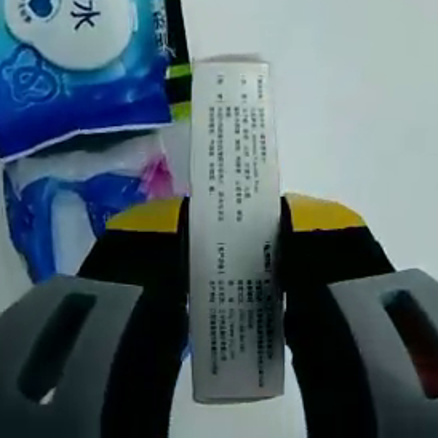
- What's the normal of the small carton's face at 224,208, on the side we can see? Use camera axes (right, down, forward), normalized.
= x=0.01, y=0.02, z=-1.00
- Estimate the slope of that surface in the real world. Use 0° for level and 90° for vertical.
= 18°
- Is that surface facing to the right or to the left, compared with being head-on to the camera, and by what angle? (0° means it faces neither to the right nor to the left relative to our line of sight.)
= 2° right
